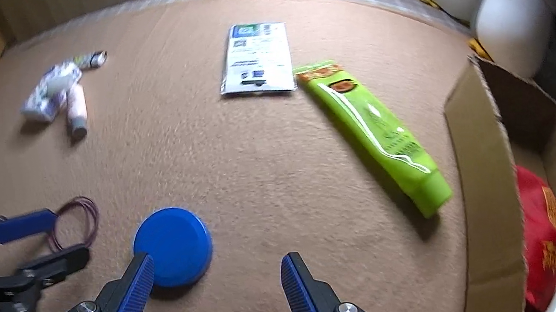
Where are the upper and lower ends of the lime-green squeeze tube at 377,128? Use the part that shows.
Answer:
304,57 and 438,210
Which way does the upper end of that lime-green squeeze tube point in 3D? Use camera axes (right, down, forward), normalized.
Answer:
[-0.45, -0.71, 0.54]
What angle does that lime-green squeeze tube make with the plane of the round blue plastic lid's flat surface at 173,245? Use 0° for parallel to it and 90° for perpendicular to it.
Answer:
10 deg
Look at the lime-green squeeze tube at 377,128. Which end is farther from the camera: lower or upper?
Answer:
the upper end
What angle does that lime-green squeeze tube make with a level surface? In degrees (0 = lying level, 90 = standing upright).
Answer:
6 deg
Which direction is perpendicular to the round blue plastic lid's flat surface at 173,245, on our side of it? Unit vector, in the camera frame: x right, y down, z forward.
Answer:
[0.02, -0.44, -0.90]
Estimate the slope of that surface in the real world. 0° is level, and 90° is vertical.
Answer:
4 deg
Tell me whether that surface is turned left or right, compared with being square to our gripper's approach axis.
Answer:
left
